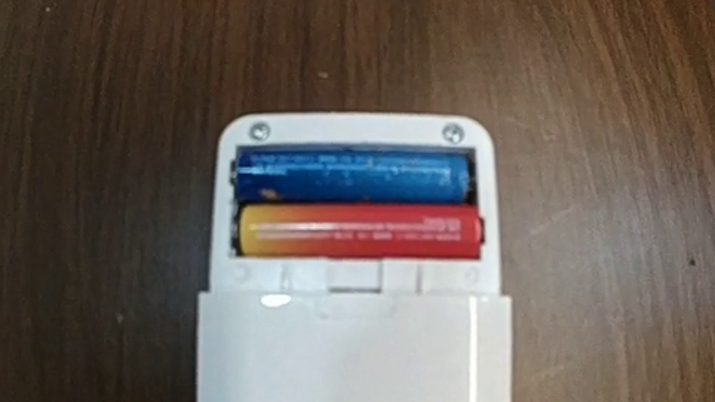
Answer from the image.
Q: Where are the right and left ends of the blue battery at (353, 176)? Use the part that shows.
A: (471, 180) and (235, 177)
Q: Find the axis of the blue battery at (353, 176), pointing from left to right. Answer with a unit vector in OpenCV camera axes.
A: x=1.00, y=0.01, z=0.01
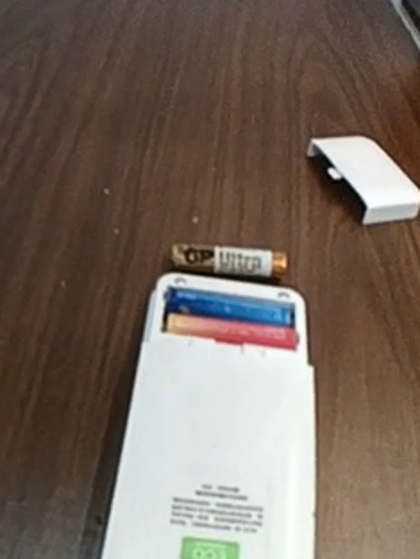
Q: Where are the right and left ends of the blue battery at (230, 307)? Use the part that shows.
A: (294, 317) and (166, 298)
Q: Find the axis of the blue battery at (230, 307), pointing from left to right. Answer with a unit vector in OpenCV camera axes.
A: x=0.99, y=0.13, z=0.08
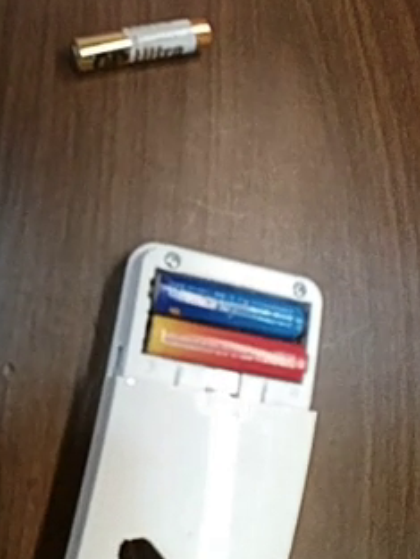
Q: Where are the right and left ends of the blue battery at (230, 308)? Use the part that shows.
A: (307, 324) and (152, 291)
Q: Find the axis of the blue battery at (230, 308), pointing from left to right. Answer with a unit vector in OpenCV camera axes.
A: x=0.91, y=0.20, z=0.36
